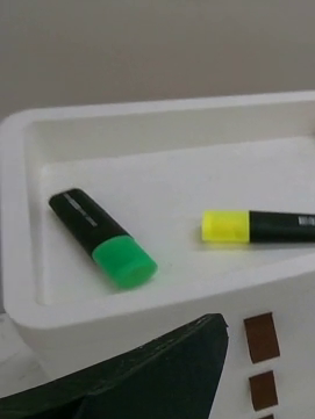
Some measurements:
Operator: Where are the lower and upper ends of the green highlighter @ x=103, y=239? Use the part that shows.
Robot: x=144, y=283 and x=59, y=191
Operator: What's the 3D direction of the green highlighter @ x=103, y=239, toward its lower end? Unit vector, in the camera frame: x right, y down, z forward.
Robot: (0.48, 0.48, -0.73)
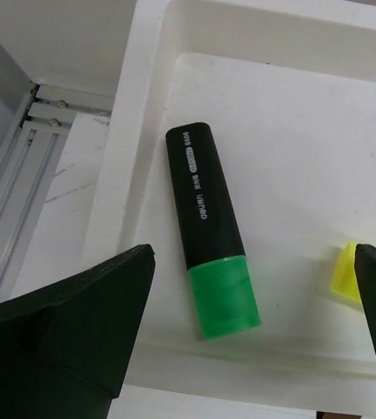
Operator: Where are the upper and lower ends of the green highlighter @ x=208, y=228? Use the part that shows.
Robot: x=186, y=124 and x=231, y=333
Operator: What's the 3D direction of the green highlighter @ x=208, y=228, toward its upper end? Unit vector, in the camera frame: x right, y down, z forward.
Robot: (-0.18, -0.92, 0.35)
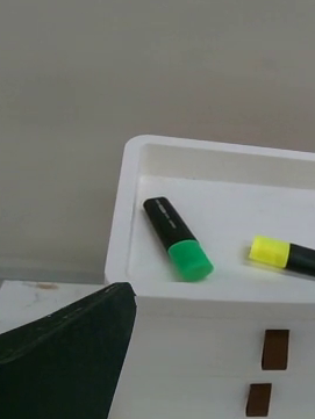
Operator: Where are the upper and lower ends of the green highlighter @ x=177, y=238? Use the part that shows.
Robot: x=152, y=197 and x=202, y=279
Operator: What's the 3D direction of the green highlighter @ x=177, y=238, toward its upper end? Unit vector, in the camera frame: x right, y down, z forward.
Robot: (-0.32, -0.55, 0.77)
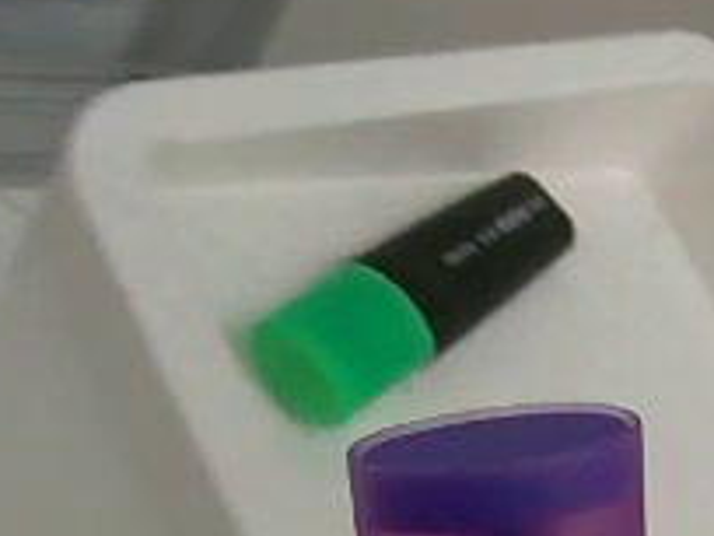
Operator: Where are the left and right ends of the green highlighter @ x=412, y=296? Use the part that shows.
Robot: x=269, y=392 and x=557, y=198
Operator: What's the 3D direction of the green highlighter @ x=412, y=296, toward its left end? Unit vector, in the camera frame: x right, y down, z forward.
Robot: (-0.58, 0.35, -0.74)
